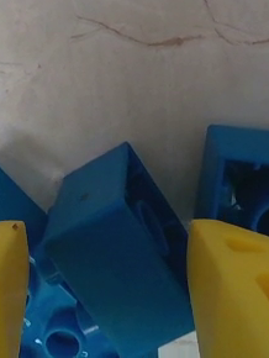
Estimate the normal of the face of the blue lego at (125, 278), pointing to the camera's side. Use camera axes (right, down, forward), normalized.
[0.00, 0.42, -0.91]

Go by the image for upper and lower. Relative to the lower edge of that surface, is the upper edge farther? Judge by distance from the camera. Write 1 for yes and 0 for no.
0

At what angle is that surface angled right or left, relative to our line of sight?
2 deg left

